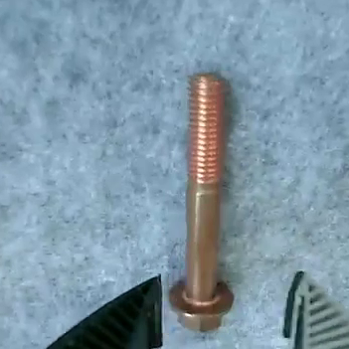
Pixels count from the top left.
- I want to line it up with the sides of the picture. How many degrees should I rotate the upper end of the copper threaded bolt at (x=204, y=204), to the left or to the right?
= Turn it left by 2 degrees.
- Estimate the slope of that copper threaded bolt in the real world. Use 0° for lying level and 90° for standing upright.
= 2 degrees.
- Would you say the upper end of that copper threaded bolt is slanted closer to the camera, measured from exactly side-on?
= Yep.
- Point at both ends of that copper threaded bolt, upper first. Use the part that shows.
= (x=209, y=74) and (x=199, y=330)
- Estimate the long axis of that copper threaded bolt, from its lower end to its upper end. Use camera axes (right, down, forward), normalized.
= (0.00, -0.93, -0.37)
